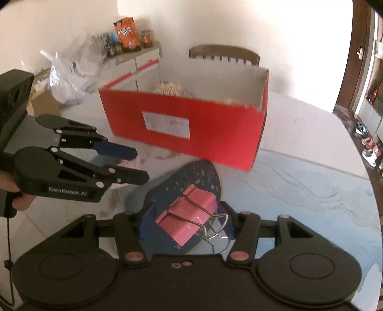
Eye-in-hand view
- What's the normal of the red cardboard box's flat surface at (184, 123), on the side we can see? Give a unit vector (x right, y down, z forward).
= x=-0.39, y=0.69, z=-0.61
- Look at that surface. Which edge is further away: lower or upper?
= Lower.
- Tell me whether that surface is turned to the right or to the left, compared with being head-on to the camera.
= Left.
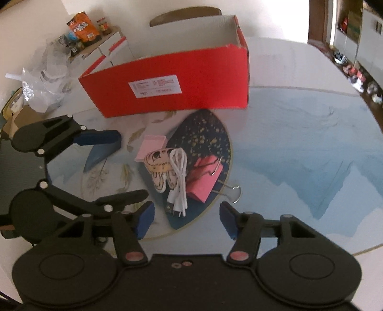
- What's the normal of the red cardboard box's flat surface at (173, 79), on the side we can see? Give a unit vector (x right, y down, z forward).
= x=-0.14, y=0.87, z=-0.48
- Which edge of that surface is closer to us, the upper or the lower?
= Upper.
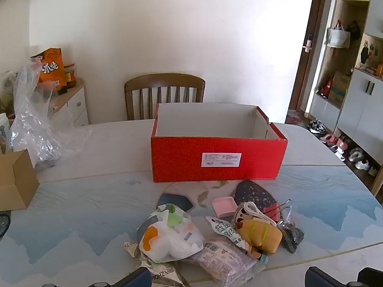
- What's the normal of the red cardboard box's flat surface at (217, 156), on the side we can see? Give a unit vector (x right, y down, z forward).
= x=0.08, y=0.52, z=-0.85
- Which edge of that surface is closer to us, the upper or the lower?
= Upper.
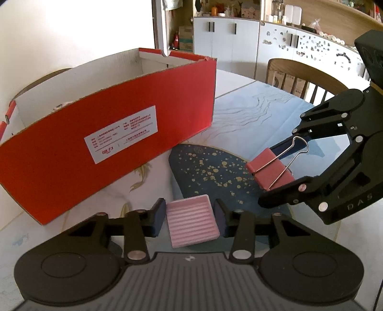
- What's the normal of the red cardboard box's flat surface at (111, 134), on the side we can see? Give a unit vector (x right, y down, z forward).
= x=0.67, y=0.54, z=-0.50
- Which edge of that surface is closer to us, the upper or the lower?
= Upper.
